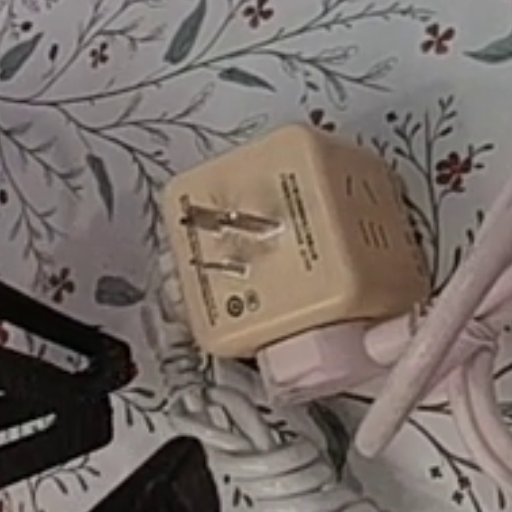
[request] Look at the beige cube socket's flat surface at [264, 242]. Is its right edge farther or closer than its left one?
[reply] Closer
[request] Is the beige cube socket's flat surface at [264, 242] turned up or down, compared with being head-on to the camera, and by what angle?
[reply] Up by 7°
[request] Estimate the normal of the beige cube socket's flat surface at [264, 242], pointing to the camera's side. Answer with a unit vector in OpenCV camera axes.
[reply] [-0.52, -0.09, -0.85]
